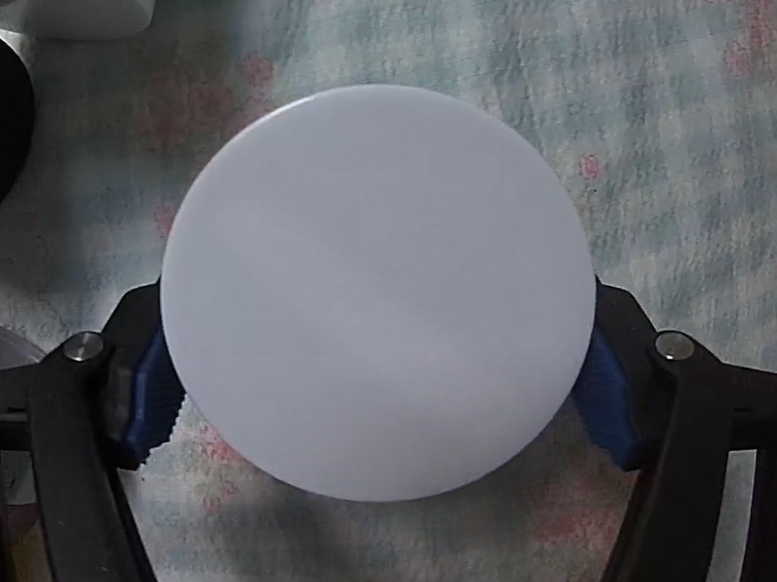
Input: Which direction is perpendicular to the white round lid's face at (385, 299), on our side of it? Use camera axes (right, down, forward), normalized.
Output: [0.03, 0.12, -0.99]
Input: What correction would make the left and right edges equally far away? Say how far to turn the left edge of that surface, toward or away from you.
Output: Turn it away from me by 2 deg
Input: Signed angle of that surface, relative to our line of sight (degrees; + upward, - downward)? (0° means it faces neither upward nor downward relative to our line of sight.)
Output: -8
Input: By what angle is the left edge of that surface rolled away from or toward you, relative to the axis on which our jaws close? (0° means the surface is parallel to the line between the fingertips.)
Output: 0 deg
